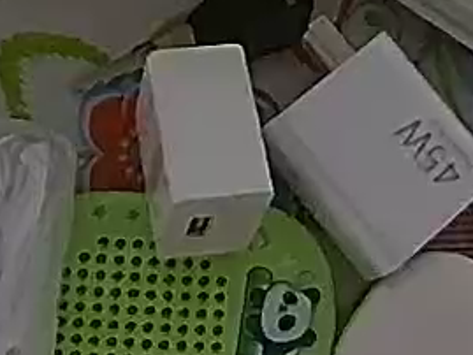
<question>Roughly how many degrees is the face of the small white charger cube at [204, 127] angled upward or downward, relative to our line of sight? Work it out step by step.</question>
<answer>Normal (right, down, forward): (0.11, -0.42, -0.90)
Result: upward by 28 deg</answer>
